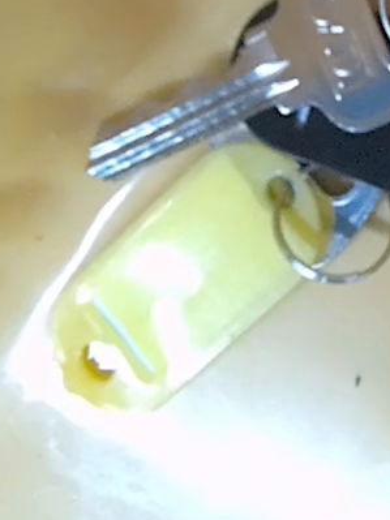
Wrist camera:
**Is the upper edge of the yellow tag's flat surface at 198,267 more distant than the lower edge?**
Nope

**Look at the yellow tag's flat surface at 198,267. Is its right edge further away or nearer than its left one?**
Nearer

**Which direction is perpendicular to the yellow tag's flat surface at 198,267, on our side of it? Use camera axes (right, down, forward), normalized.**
x=-0.26, y=0.31, z=-0.92

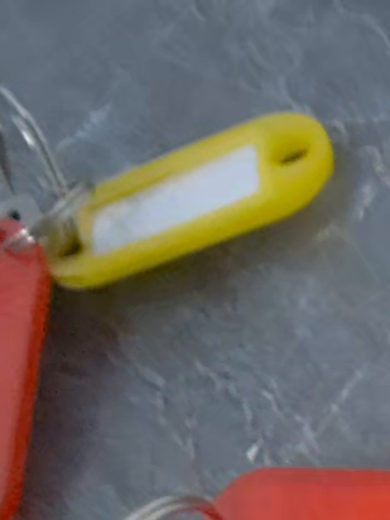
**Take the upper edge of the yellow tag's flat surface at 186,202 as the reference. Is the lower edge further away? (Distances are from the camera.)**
Nope

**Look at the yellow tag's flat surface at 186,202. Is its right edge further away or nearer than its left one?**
Nearer

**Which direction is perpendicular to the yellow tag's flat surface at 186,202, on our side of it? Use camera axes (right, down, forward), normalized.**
x=-0.49, y=-0.70, z=-0.52

